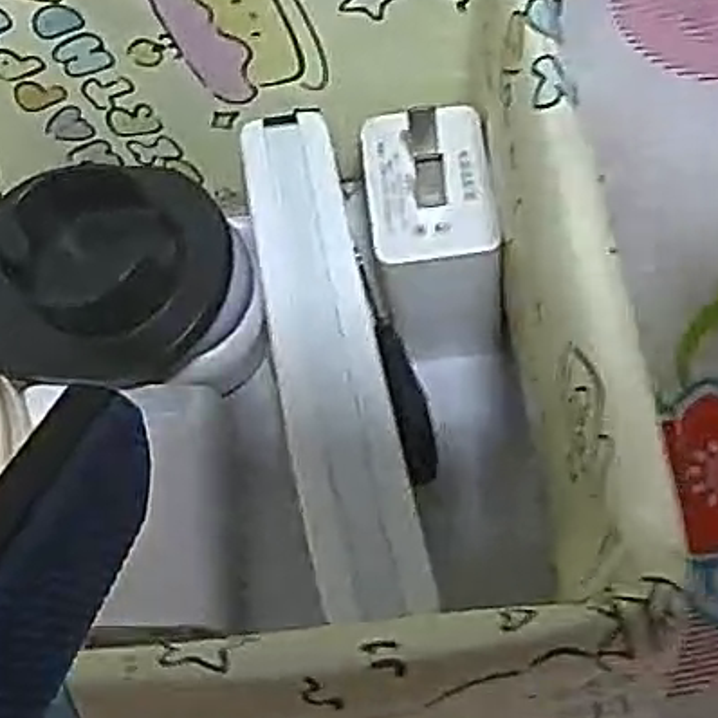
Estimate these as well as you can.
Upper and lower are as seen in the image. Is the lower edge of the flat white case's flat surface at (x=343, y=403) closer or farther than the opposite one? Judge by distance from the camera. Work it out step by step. Normal (right, down, forward): [-0.14, -0.48, -0.86]
Result: Closer.
